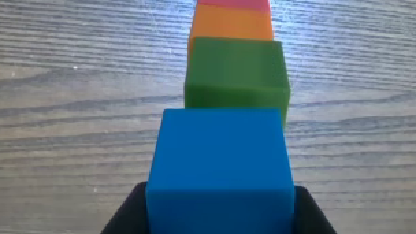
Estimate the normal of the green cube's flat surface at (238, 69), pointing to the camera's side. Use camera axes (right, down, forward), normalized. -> x=0.03, y=-0.73, z=-0.68
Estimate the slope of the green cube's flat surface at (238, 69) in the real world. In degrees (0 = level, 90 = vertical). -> 82 degrees
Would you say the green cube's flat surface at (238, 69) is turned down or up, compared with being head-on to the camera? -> up
